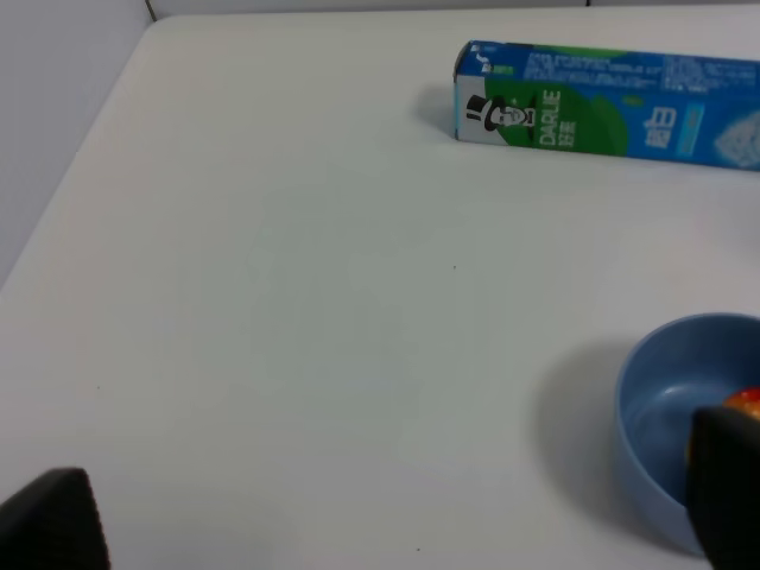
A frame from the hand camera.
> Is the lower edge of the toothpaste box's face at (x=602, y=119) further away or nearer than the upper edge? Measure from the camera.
further away
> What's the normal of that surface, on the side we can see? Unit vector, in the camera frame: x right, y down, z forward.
[-0.28, 0.74, -0.62]
